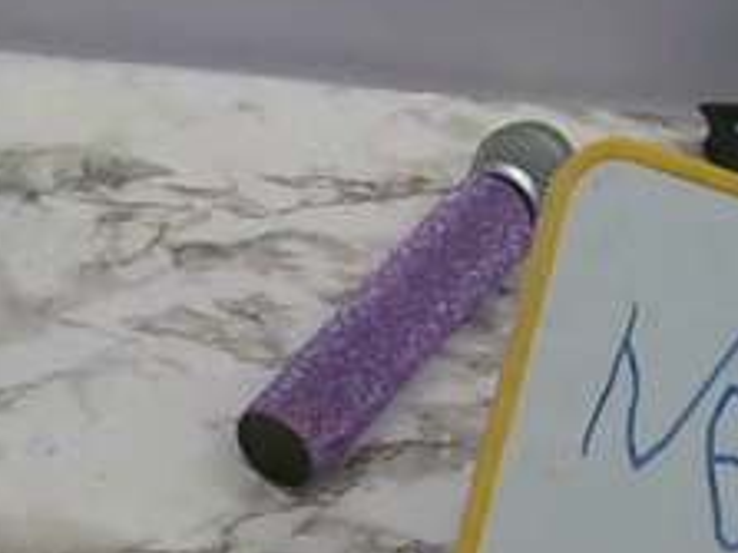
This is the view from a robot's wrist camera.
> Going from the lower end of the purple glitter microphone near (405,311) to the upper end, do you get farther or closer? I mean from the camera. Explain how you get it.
Ends: upper (560,133); lower (262,476)
Axis, lower to upper (right, down, forward): (0.48, -0.49, 0.73)
Result: farther
